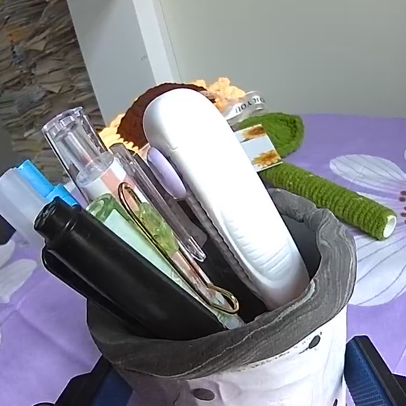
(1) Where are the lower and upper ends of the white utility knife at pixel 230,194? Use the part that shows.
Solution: 296,297 and 164,92
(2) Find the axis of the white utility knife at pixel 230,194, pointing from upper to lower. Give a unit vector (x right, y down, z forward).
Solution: x=0.54, y=0.80, z=0.26
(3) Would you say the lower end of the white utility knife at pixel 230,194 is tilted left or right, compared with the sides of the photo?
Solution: right
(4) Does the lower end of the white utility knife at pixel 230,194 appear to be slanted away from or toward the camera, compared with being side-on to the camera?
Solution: away
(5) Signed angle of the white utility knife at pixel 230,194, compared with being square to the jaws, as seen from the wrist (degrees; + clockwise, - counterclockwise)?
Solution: -31
